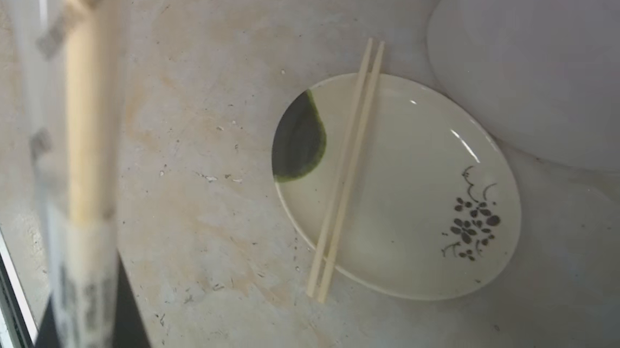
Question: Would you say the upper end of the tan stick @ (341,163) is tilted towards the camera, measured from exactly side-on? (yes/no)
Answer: No.

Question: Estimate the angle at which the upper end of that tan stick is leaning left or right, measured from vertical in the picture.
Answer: 13 deg right.

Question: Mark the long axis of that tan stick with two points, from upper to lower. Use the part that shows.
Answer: (370,38) and (309,296)

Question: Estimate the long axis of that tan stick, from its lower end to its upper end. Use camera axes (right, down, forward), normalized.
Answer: (0.30, -0.93, 0.23)

